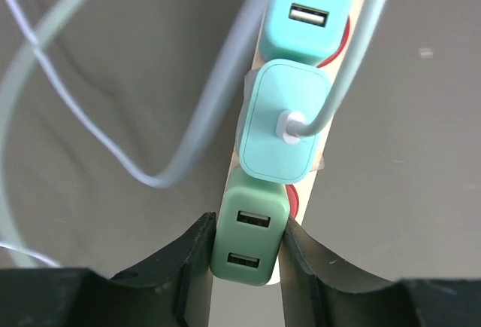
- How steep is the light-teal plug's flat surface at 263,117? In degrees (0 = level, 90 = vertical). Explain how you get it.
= Normal (right, down, forward): x=0.01, y=0.23, z=-0.97
Up: x=0.16, y=0.24, z=-0.96
Result: 9°.
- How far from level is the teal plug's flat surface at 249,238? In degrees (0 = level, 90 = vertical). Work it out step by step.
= Normal (right, down, forward): x=-0.01, y=0.25, z=-0.97
Up: x=0.16, y=0.24, z=-0.96
Result: 10°.
